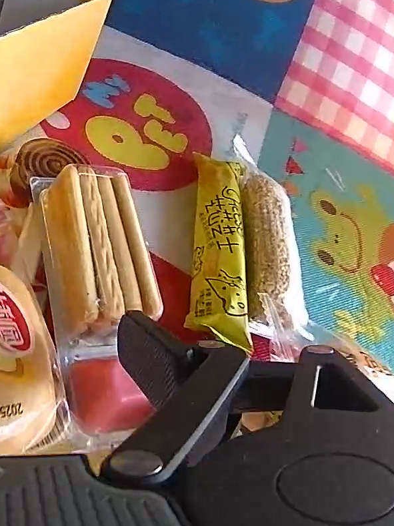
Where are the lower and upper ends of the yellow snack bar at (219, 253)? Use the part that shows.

(215, 354) and (216, 152)

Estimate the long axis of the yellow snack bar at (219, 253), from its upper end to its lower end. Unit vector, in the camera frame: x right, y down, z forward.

x=-0.03, y=0.75, z=-0.66

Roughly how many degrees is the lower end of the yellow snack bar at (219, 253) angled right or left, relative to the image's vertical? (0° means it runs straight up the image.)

0 degrees

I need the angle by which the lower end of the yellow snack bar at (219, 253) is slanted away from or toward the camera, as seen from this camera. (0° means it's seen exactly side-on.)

45 degrees toward the camera

